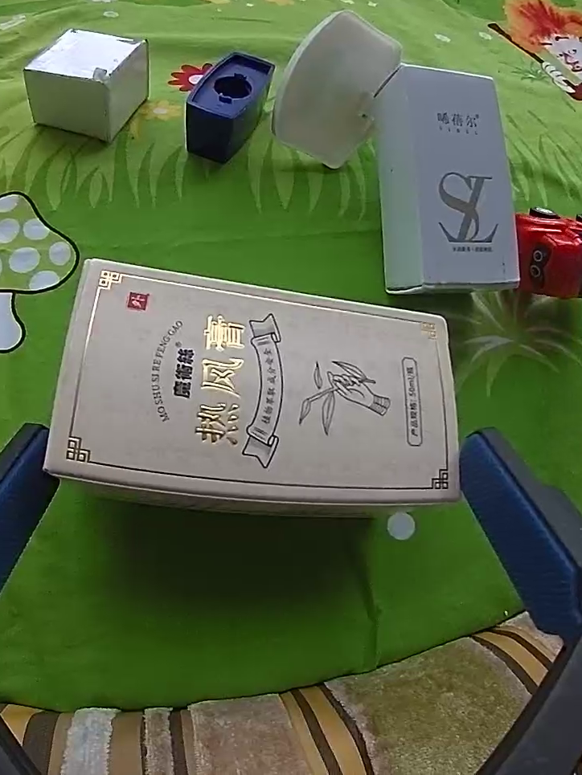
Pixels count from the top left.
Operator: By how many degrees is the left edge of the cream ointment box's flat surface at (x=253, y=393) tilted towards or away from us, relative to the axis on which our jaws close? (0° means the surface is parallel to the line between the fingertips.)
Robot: Towards us by 12°
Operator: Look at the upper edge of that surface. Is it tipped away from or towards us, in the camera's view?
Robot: Away from us
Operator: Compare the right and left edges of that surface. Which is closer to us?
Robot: The left edge
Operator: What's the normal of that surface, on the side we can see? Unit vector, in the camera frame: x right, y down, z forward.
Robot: x=0.28, y=-0.31, z=-0.91
